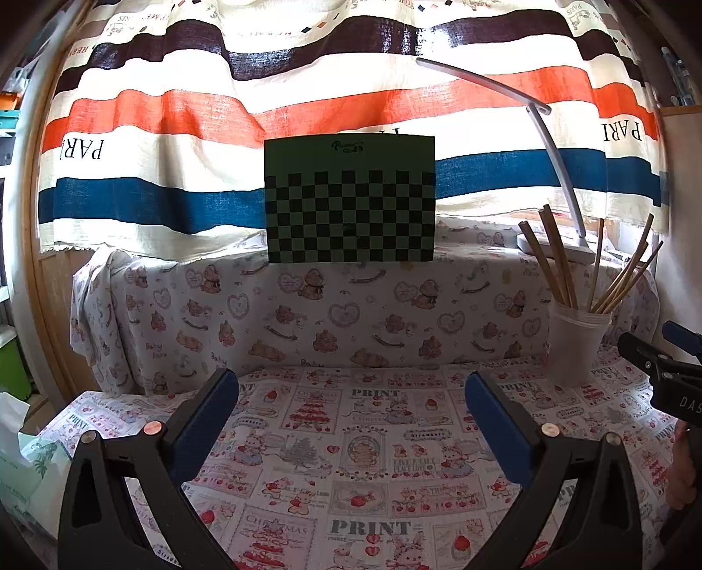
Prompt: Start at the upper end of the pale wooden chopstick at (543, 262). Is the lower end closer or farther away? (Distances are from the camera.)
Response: farther away

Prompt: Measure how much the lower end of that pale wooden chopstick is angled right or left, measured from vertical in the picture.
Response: 25 deg right

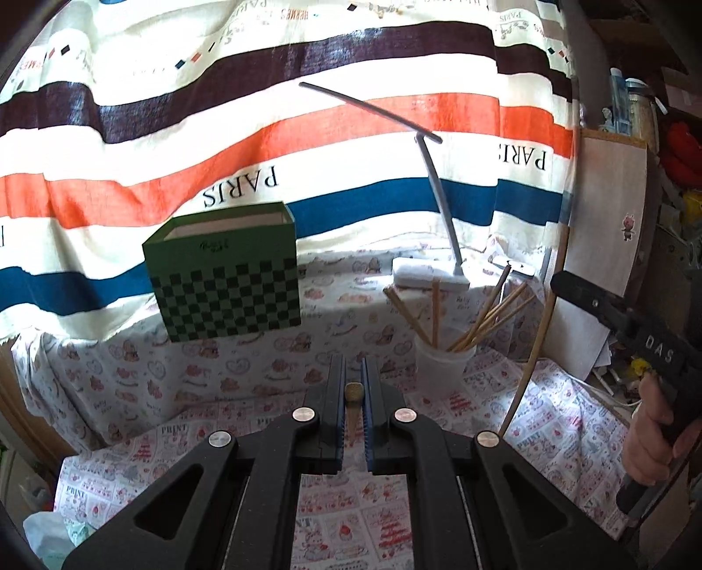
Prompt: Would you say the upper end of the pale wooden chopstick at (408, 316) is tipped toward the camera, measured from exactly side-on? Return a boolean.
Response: true

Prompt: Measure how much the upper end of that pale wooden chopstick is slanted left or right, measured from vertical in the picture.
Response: 38 deg left

